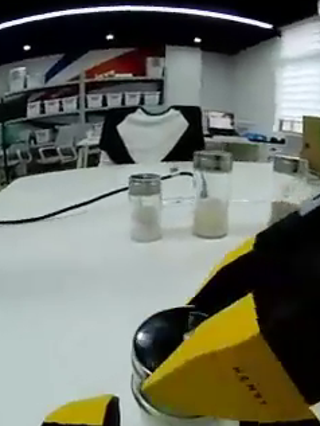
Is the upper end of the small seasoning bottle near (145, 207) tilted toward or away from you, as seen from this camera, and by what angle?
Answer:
15 degrees toward me
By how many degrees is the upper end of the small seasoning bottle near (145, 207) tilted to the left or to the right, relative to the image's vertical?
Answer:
1 degree to the right
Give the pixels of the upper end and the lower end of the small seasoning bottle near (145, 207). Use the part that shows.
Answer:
(146, 173) and (145, 241)
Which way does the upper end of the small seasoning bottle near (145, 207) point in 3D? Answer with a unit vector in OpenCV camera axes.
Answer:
(0.03, -0.96, -0.27)
